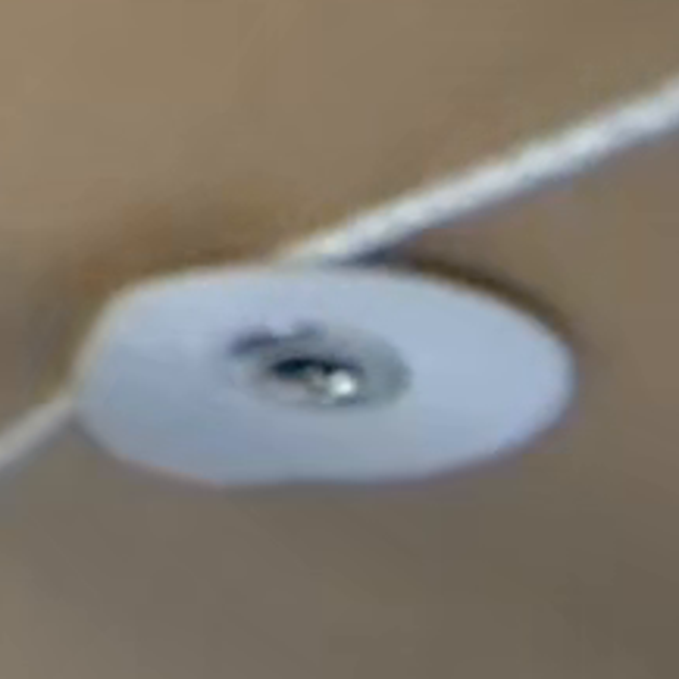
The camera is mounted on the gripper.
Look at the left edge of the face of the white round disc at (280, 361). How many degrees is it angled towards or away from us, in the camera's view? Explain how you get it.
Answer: Normal (right, down, forward): x=0.06, y=0.90, z=-0.42
Result: Towards by 6°.
